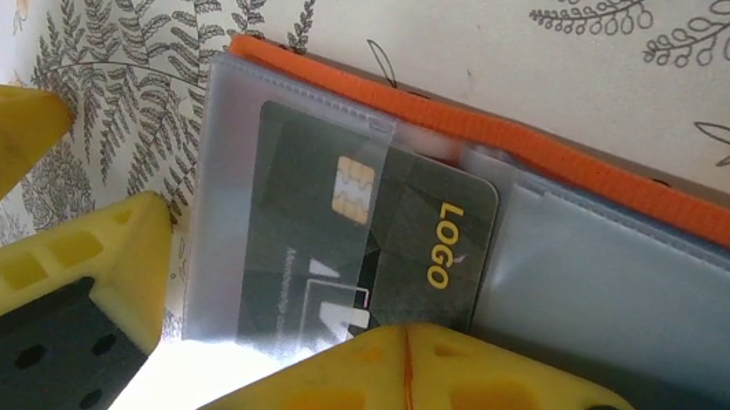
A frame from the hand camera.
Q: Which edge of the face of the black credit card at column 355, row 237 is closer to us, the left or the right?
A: The right edge
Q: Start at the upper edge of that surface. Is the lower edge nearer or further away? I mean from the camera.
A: Further away
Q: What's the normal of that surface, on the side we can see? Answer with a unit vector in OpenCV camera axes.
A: [-0.63, 0.19, -0.75]
